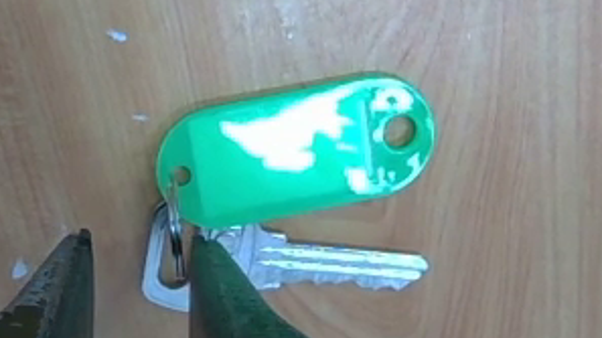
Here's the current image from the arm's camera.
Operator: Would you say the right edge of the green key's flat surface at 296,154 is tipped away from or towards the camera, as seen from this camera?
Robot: Away
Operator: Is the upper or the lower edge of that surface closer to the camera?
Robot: Upper
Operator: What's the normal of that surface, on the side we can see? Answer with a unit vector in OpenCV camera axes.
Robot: [0.23, 0.33, -0.92]
